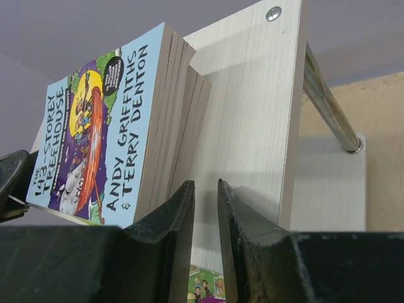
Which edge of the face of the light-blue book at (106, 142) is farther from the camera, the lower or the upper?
The upper edge

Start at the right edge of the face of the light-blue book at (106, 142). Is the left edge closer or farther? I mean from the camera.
Farther

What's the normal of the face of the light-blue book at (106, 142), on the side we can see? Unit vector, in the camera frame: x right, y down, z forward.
[-0.65, -0.19, -0.73]

